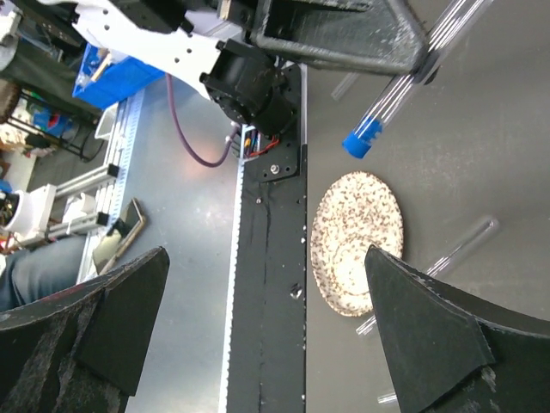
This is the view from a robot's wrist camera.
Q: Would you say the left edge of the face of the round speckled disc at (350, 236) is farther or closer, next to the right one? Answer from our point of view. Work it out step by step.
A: Normal (right, down, forward): [-0.57, -0.29, -0.77]
Result: Farther.
